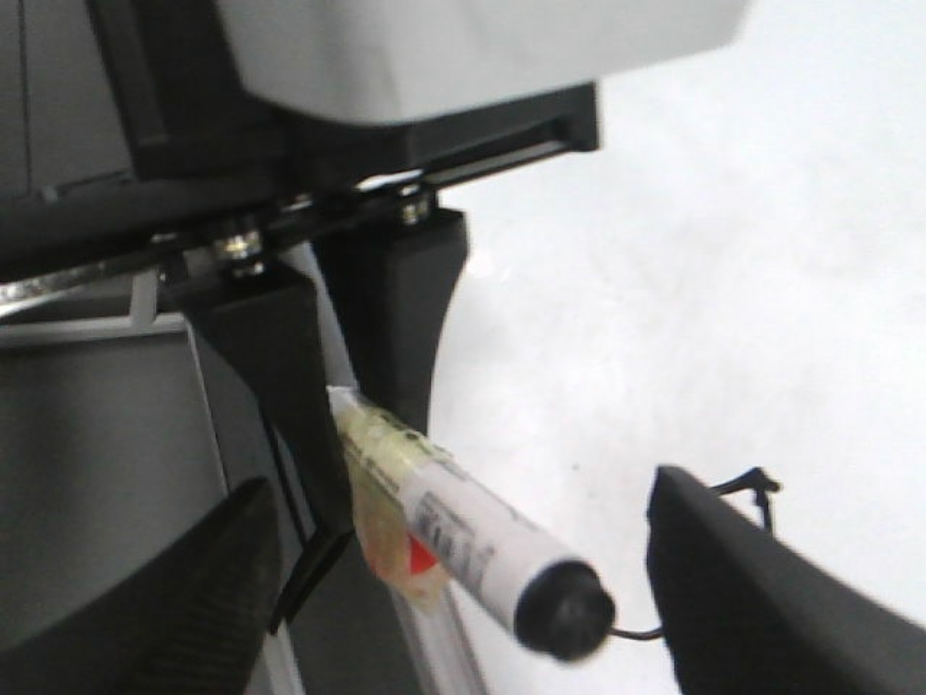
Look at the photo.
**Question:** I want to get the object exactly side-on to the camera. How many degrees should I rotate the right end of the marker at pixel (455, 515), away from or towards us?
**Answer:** turn it away from us by 56 deg

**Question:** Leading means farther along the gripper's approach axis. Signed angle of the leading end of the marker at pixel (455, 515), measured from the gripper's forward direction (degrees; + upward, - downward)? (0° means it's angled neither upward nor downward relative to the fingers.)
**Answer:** -6

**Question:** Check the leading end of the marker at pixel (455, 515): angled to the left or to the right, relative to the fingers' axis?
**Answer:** to the left

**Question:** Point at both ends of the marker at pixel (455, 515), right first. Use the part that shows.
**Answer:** (597, 648) and (324, 393)

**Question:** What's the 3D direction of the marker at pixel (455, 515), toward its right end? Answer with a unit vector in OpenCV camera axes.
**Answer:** [0.47, 0.23, -0.85]

